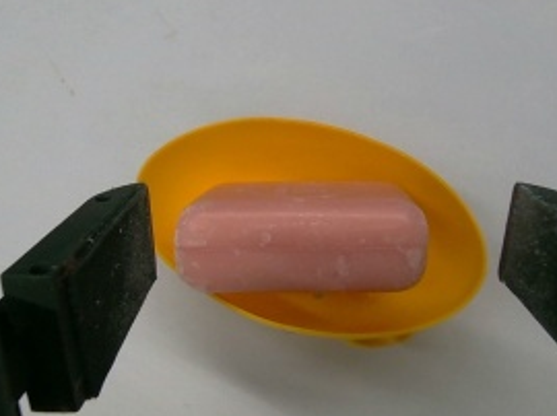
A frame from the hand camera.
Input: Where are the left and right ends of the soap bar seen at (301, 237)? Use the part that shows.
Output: (176, 237) and (428, 238)
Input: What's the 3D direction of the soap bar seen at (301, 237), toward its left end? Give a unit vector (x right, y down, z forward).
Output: x=-1.00, y=0.00, z=0.09
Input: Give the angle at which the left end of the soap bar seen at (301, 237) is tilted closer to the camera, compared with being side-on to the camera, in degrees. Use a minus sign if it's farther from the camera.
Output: -2
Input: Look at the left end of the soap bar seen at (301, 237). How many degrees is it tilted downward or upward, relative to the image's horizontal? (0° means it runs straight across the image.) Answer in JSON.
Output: {"direction": "none", "degrees": 0}
